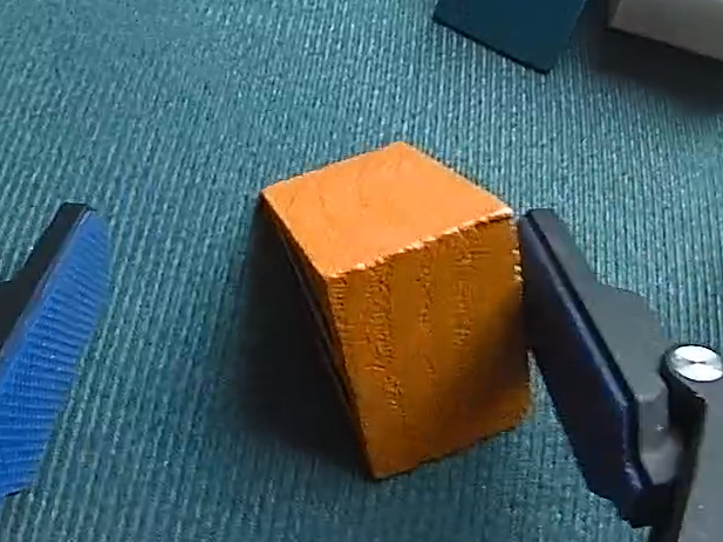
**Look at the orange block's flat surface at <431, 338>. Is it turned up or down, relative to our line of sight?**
down

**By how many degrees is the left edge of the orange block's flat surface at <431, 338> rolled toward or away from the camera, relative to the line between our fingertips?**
14° toward

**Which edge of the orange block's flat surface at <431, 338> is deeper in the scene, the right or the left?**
right

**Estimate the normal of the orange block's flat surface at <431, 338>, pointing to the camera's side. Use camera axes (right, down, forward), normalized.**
x=0.33, y=0.40, z=-0.86

